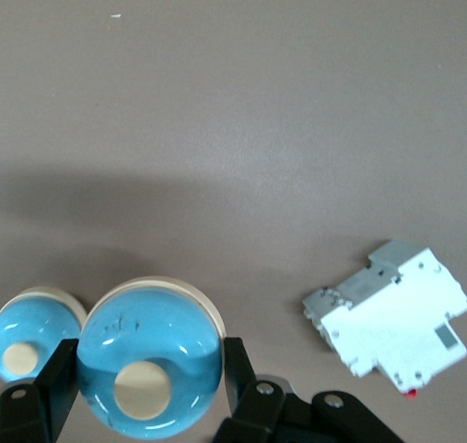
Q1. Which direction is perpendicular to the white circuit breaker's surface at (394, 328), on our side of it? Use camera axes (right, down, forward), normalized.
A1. (0.11, 0.11, -0.99)

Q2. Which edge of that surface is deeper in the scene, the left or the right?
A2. Right.

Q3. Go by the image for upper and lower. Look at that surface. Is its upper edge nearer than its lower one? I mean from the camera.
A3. Yep.

